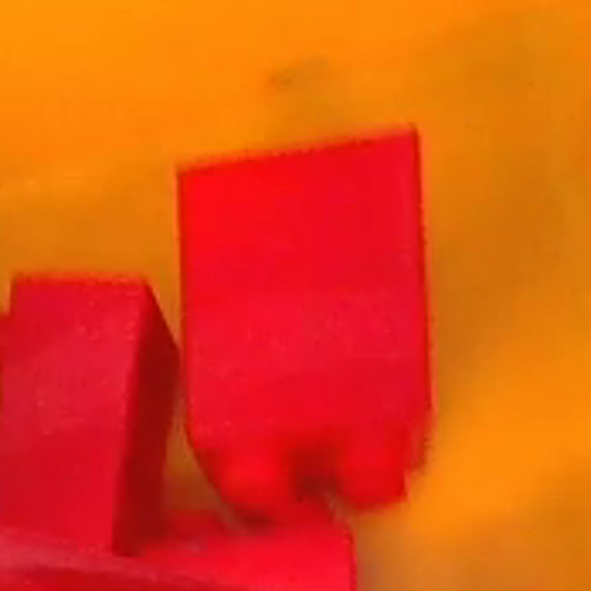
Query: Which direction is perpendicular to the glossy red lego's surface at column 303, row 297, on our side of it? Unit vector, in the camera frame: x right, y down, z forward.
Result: [-0.02, -0.33, -0.94]
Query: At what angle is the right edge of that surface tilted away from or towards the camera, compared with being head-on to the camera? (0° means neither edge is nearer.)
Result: Towards the camera by 1 deg.
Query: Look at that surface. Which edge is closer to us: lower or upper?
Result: The lower edge.
